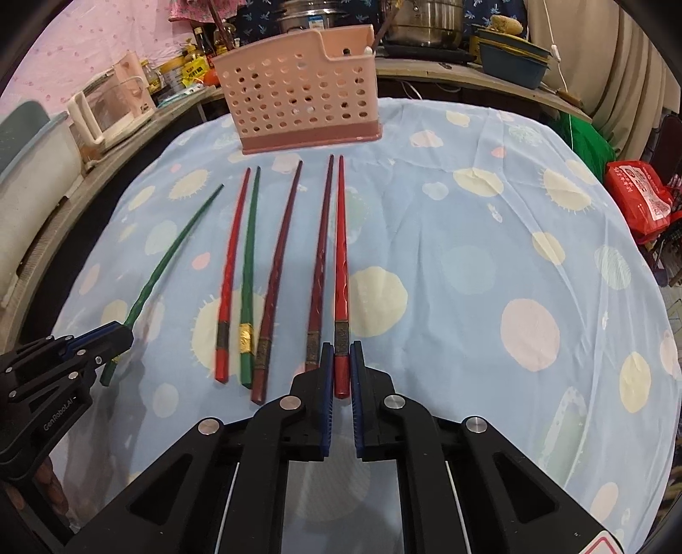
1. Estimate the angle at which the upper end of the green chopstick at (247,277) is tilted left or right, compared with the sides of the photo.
right by 3°
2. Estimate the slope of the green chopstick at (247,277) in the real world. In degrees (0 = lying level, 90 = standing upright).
1°
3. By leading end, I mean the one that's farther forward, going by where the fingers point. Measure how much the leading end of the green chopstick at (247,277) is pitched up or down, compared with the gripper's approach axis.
up by 39°
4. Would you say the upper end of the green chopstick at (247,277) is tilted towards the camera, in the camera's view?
no
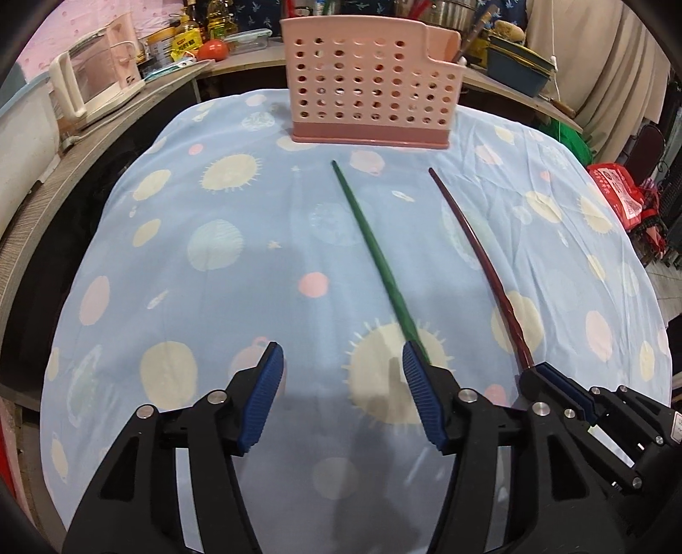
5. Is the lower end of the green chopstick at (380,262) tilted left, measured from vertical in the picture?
no
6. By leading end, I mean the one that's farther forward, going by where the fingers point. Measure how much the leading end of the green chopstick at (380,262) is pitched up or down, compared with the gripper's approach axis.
up by 43°
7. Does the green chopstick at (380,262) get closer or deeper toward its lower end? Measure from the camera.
closer
